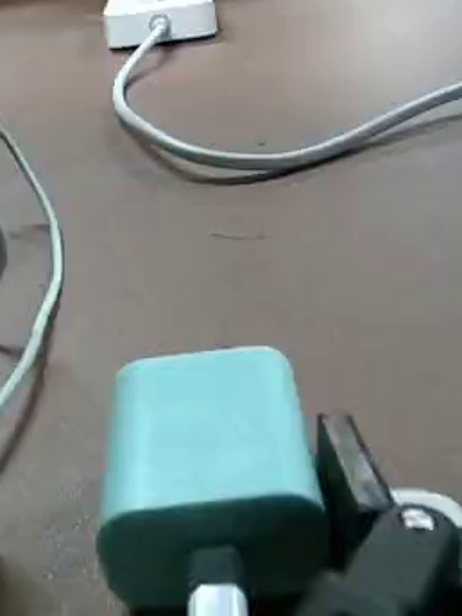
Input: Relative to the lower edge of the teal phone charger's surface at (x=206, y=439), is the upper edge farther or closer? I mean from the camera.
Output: farther
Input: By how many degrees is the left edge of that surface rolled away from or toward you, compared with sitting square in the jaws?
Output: 6° away
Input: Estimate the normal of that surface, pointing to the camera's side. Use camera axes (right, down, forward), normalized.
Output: [-0.09, -0.80, -0.59]
